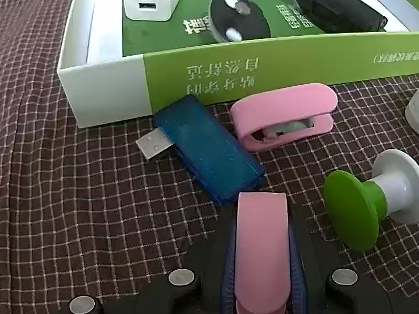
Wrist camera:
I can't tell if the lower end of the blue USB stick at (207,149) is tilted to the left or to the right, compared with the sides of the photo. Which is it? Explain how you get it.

Ends: lower (246,197); upper (169,101)
Result: Right.

